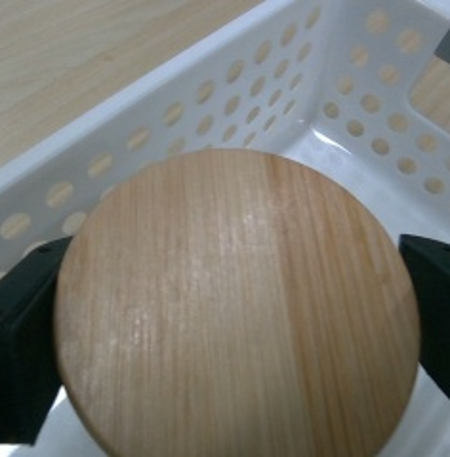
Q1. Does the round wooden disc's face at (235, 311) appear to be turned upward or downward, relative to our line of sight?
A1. Up

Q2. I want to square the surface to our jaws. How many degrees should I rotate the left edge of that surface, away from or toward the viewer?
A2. Turn it 1 deg away from the viewer

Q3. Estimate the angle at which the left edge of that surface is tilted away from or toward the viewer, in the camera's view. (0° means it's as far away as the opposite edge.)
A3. 5 deg toward

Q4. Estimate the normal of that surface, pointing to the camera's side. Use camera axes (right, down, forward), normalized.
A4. [0.06, -0.49, -0.87]

